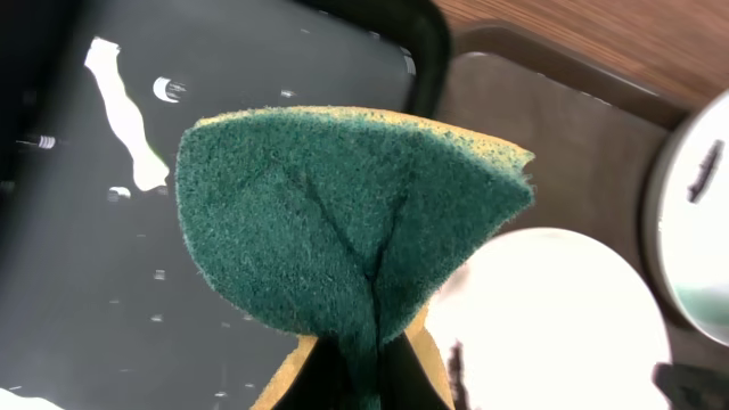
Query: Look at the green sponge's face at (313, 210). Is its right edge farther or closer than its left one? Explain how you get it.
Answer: Normal (right, down, forward): (-0.11, 0.13, -0.99)
Result: closer
